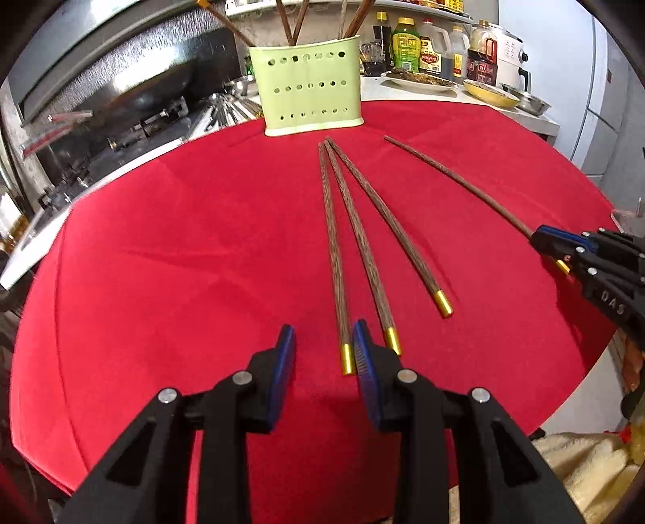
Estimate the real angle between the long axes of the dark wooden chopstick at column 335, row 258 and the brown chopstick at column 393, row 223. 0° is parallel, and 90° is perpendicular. 12°
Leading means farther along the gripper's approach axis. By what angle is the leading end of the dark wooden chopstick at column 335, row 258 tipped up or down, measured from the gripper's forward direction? 38° up
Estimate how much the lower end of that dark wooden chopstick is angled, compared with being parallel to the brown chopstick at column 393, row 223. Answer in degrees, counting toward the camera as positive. 2
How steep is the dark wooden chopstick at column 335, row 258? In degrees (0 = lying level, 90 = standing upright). 0°
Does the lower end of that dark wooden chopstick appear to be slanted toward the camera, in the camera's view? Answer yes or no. Yes
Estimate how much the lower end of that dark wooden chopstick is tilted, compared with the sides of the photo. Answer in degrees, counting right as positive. 7
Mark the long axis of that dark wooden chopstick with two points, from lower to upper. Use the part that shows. column 348, row 375 and column 320, row 143
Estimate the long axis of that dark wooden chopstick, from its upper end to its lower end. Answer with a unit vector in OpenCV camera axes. (0.06, 0.78, -0.63)
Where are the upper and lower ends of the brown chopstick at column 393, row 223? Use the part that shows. column 327, row 137 and column 449, row 316
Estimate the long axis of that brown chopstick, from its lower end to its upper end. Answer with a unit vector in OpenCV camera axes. (-0.26, -0.74, 0.62)
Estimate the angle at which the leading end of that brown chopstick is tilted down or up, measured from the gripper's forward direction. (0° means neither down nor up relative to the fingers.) 36° up
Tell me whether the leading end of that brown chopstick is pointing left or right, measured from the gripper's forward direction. Left
